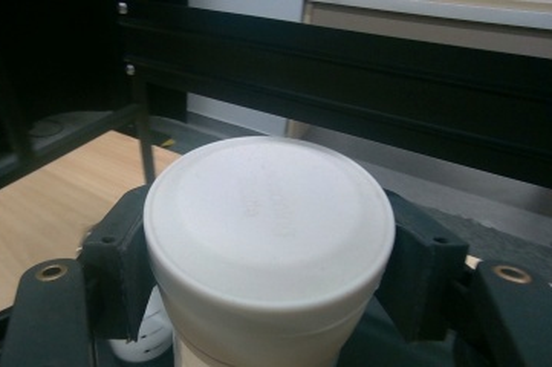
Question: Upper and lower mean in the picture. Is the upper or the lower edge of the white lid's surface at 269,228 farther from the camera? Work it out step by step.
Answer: Normal (right, down, forward): (0.08, -0.75, -0.66)
Result: upper

